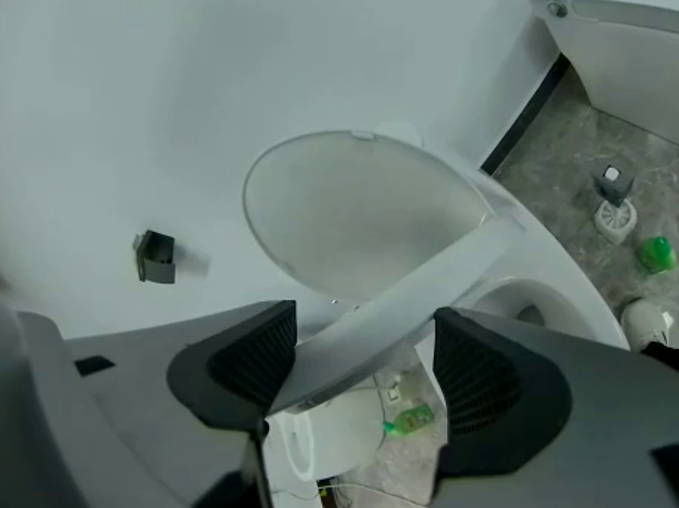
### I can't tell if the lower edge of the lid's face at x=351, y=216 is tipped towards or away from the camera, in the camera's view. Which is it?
Away

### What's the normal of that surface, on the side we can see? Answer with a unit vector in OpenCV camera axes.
(-0.01, 0.68, -0.73)

